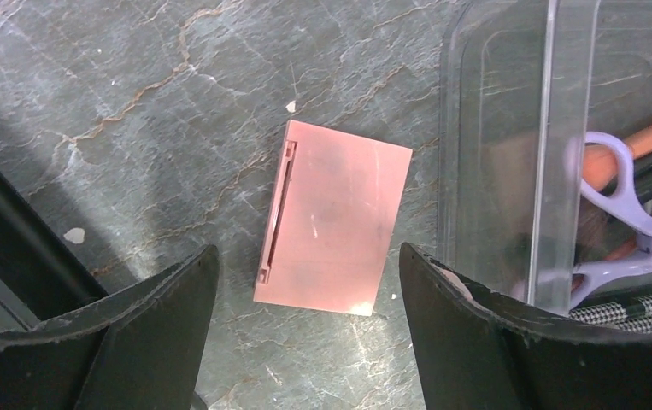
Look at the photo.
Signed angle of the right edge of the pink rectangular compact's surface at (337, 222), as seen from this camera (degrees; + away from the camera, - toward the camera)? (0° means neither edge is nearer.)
15
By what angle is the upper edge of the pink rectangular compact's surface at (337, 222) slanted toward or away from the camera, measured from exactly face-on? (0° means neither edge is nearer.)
13 degrees toward.
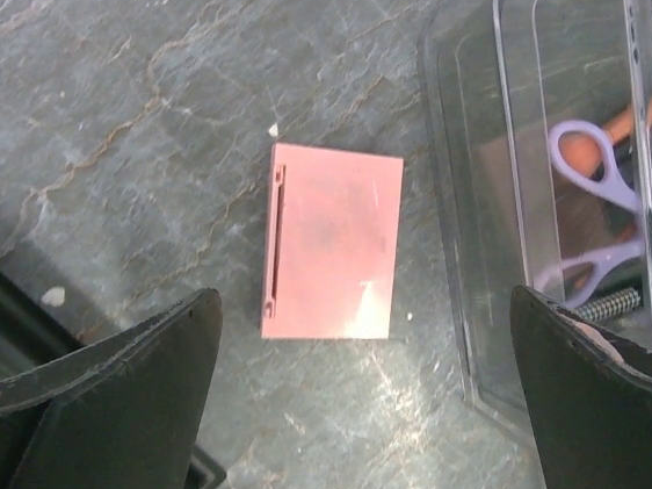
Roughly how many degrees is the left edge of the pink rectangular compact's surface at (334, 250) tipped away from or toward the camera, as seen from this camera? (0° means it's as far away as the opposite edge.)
16 degrees toward.
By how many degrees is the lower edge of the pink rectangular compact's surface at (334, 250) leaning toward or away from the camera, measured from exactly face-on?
7 degrees away.
